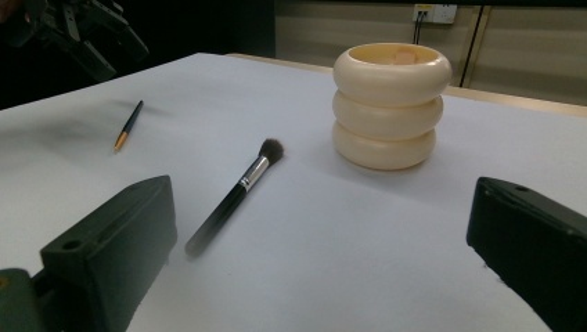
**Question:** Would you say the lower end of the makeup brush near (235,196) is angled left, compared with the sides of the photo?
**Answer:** yes

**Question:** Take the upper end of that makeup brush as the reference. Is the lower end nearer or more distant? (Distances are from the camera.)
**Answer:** nearer

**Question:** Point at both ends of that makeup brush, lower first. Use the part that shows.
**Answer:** (188,254) and (279,142)

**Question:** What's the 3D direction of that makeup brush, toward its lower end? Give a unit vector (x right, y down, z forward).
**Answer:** (-0.38, 0.57, -0.73)

